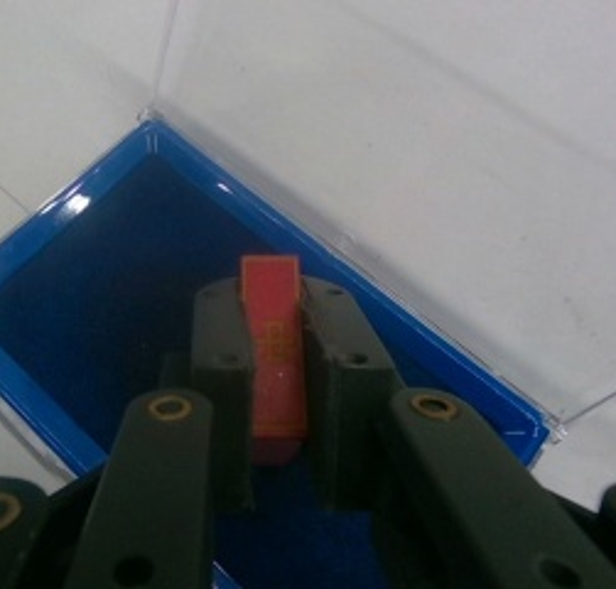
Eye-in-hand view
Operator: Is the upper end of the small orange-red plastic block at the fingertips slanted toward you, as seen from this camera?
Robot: no
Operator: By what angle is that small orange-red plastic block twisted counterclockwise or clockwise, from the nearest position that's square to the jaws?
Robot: 3° counterclockwise
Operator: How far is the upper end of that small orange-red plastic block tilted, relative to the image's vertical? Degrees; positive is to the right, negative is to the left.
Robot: -5
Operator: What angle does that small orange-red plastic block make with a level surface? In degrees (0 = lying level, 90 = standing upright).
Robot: 4°
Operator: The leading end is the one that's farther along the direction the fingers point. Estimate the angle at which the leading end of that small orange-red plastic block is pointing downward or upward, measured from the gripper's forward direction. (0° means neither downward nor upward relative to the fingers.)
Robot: 46° upward
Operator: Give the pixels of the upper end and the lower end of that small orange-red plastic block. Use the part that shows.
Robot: (268, 254) and (286, 464)
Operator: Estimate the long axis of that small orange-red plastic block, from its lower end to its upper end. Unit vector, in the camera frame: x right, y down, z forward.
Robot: [-0.11, -0.90, 0.42]
